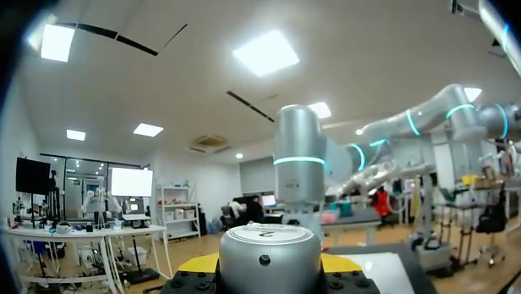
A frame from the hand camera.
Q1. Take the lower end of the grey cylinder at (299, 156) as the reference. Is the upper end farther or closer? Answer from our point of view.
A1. Farther

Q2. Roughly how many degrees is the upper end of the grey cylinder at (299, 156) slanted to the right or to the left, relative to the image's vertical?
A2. 2° left

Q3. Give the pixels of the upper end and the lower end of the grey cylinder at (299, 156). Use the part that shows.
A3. (297, 105) and (300, 208)

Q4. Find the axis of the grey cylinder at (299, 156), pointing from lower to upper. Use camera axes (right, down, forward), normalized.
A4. (0.00, -0.97, 0.25)

